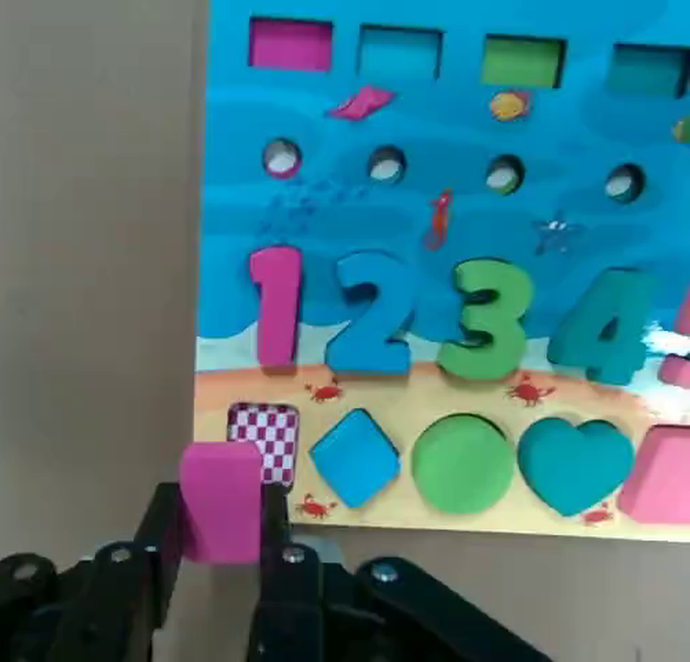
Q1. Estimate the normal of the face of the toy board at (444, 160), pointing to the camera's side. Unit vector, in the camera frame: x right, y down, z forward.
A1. (0.18, 0.18, -0.97)

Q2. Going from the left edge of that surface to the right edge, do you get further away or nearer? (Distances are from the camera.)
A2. further away

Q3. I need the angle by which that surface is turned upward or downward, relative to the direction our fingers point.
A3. down by 4 degrees

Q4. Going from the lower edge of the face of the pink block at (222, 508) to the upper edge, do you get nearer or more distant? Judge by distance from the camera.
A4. nearer

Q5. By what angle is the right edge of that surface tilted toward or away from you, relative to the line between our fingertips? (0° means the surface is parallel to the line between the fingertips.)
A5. away by 3 degrees

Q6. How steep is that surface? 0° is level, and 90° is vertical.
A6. 7 degrees

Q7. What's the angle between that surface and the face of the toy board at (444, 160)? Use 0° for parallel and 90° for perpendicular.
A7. 6 degrees

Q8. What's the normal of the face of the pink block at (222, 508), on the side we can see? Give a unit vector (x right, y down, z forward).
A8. (0.21, 0.09, -0.97)

